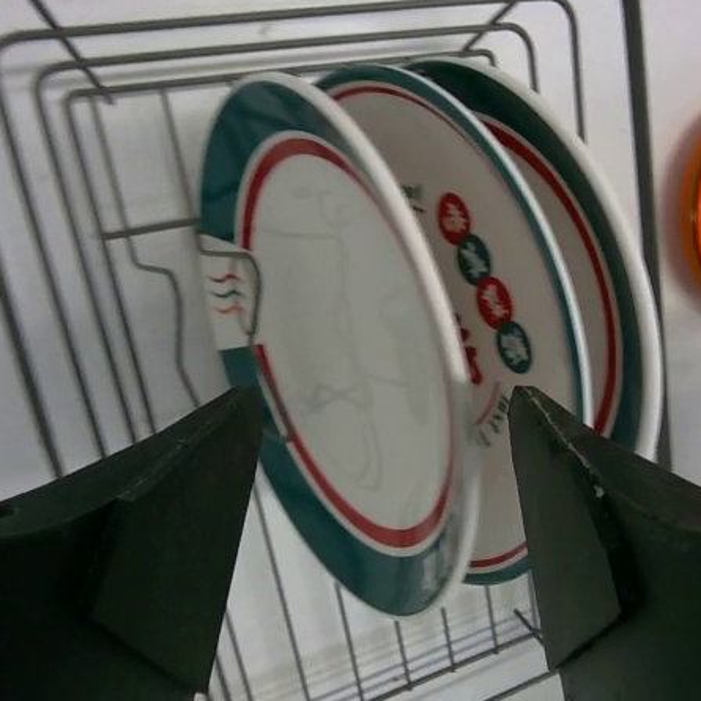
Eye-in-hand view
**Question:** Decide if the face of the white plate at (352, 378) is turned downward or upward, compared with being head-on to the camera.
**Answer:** down

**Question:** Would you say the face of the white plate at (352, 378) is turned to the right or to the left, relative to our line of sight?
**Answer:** left

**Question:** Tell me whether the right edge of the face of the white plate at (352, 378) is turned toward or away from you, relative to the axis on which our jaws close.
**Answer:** toward

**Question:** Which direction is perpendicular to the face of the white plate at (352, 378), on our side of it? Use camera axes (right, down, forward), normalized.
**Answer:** x=-0.86, y=0.23, z=-0.45

